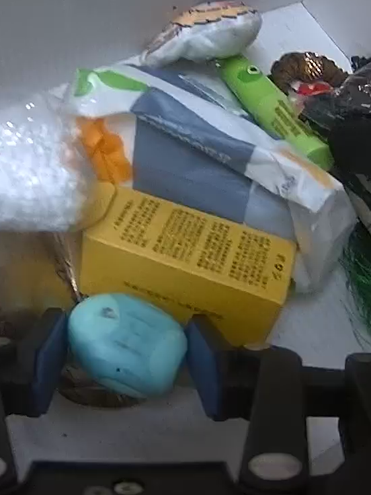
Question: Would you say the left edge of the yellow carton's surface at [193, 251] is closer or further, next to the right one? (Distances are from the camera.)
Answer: Closer.

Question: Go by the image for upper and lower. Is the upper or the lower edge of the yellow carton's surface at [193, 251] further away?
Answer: The upper edge.

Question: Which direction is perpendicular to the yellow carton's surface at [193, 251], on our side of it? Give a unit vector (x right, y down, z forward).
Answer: [0.16, -0.66, -0.73]

